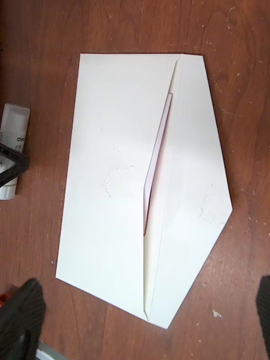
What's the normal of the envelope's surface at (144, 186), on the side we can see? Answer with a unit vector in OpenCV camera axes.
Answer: x=-0.46, y=0.12, z=-0.88
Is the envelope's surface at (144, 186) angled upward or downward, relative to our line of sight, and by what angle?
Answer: downward by 9 degrees
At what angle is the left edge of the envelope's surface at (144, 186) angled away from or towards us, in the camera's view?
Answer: away from us by 26 degrees
